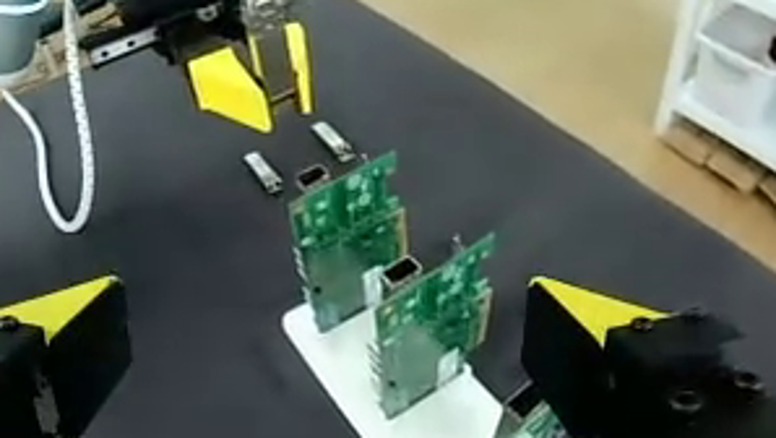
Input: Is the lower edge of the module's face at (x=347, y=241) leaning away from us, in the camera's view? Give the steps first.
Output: Normal (right, down, forward): (0.58, 0.56, -0.59)
Result: yes
